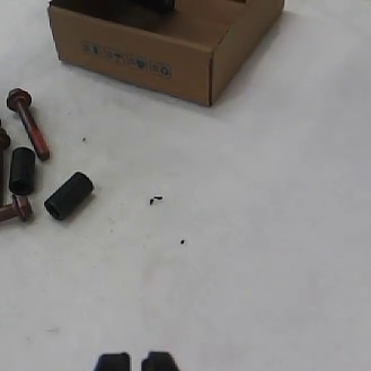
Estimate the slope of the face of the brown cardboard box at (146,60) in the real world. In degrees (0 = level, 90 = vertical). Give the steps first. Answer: Normal (right, down, forward): (-0.45, 0.62, -0.64)
Up: (-0.02, -0.67, -0.74)
Result: 86°.
